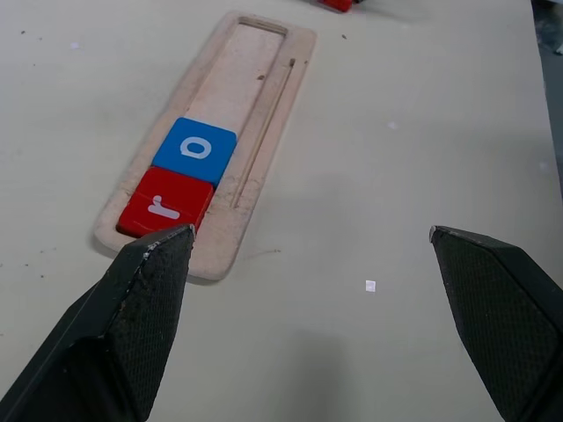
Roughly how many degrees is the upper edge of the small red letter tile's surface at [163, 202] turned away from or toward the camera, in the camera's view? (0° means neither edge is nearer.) 29° away
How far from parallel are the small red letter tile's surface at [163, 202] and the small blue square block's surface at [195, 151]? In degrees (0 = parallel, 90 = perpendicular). 1°
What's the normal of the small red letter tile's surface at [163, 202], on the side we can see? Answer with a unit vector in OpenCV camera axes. x=0.13, y=-0.46, z=-0.88
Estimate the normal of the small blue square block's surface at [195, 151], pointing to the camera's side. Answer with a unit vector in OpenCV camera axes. x=0.14, y=-0.46, z=-0.87
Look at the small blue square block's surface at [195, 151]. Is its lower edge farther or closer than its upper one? closer
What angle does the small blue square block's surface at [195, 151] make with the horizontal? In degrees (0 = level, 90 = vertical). 2°
